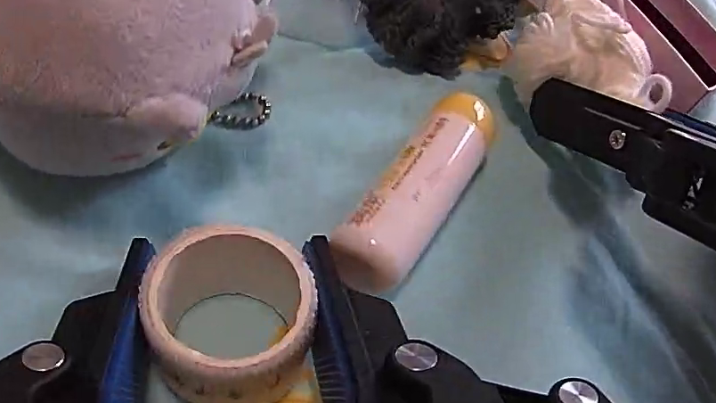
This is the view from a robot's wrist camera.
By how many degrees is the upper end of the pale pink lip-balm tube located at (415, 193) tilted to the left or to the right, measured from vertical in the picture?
right by 34 deg
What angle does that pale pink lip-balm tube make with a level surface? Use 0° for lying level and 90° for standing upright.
3 deg
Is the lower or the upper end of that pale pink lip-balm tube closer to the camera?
lower
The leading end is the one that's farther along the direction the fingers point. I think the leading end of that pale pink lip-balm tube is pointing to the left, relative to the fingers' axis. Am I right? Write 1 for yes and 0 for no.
0
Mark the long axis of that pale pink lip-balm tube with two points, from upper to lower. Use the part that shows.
(477, 97) and (349, 285)
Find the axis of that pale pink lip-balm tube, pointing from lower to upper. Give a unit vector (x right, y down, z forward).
[0.51, -0.65, 0.56]
